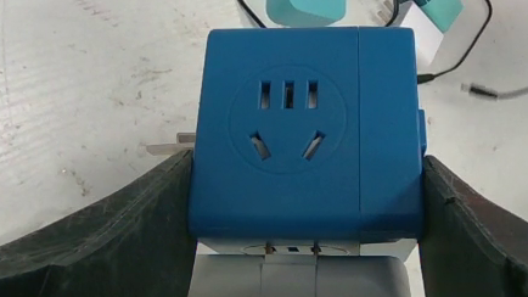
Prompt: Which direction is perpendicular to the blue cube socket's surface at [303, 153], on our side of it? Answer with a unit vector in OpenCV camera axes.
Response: x=-0.15, y=-0.33, z=-0.93

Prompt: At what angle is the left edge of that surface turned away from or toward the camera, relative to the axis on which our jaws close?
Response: Away from the camera by 2°.

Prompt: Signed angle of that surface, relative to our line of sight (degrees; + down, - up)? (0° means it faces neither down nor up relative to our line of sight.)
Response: -19

